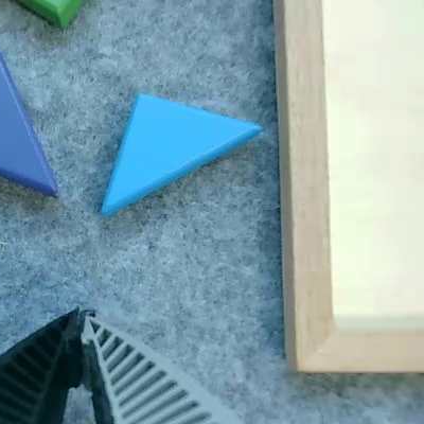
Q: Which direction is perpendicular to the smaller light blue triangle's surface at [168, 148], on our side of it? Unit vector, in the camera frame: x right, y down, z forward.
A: (0.16, -0.12, -0.98)
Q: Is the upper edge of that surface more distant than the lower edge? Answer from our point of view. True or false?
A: true
